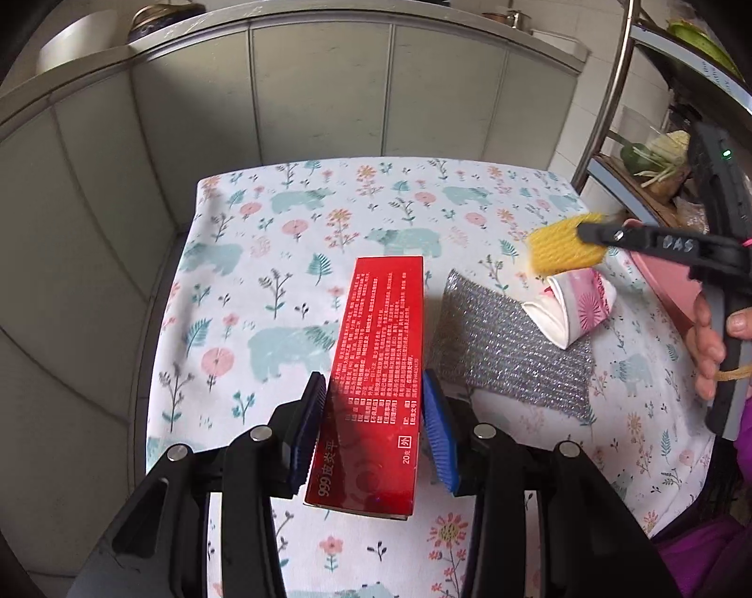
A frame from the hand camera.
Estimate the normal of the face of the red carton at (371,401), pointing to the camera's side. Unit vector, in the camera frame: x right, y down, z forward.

(-0.08, -0.66, -0.74)

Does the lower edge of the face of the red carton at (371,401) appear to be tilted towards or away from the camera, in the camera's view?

towards

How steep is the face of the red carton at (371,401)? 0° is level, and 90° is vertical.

10 degrees

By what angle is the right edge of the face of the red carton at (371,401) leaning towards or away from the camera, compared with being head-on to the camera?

towards by 6 degrees

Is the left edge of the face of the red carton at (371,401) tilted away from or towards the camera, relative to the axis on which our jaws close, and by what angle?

away by 6 degrees

